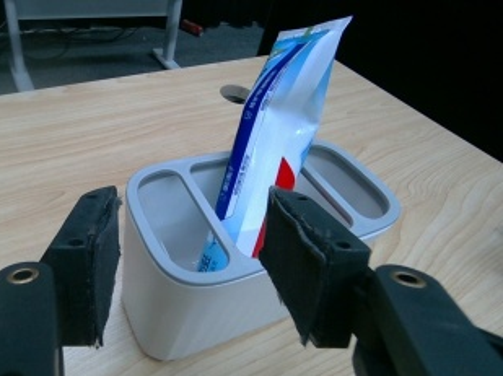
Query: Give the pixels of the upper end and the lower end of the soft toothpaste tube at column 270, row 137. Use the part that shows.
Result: column 322, row 10 and column 226, row 246
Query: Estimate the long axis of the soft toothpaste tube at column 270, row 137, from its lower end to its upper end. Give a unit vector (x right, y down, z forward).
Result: x=0.37, y=-0.92, z=-0.10
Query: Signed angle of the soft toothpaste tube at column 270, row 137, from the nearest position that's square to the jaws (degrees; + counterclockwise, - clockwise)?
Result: -19
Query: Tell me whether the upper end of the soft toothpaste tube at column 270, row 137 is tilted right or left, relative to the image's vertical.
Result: Right
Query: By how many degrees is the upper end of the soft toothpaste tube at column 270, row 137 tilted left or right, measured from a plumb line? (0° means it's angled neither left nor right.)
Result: 2° left
